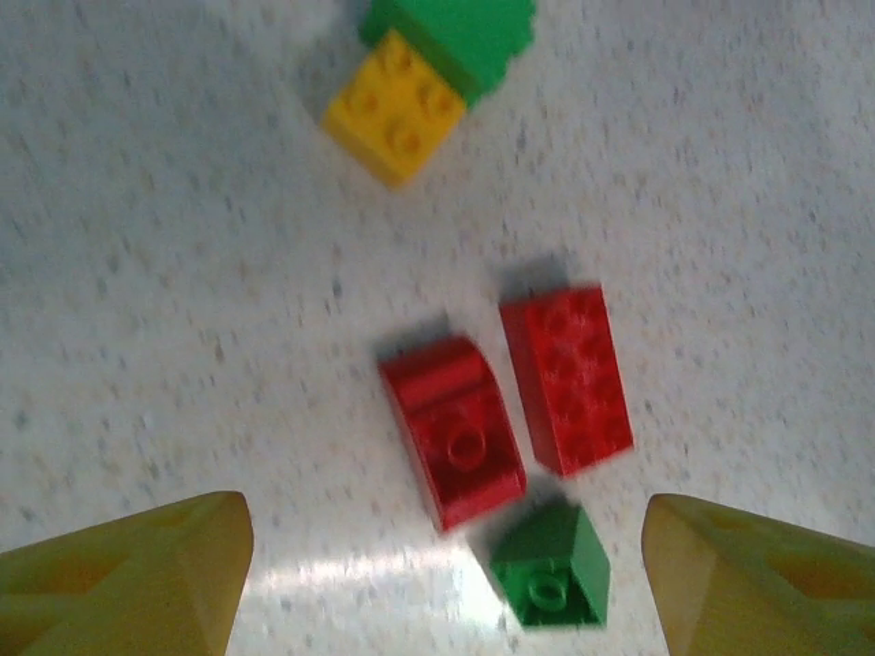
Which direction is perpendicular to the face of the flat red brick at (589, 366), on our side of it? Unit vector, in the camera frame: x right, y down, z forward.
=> [0.30, 0.06, -0.95]
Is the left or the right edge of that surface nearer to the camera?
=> the left edge
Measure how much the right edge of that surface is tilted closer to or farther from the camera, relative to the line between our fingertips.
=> farther from the camera by 19 degrees
